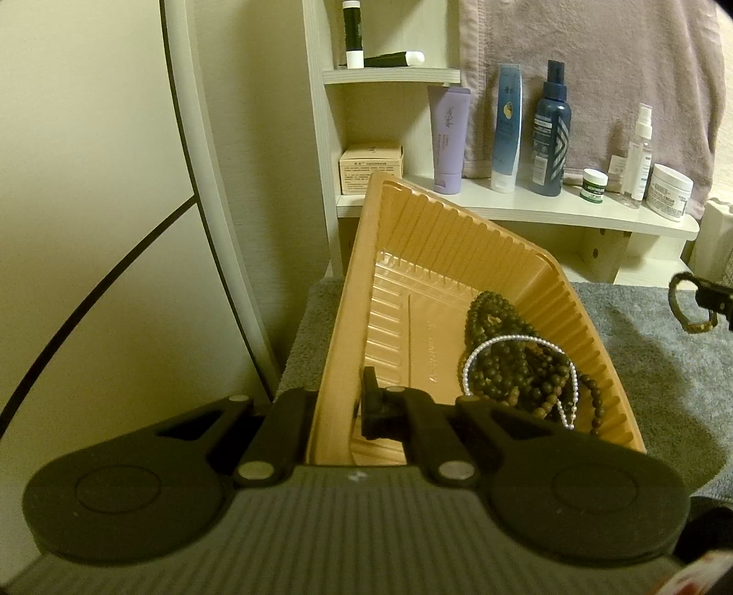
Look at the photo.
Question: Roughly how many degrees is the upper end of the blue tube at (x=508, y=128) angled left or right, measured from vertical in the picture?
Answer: 4 degrees right

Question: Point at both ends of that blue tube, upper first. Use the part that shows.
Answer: (x=511, y=64) and (x=502, y=192)

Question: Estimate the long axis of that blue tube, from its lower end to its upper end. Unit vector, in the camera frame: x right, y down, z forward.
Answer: [0.00, -0.85, -0.53]

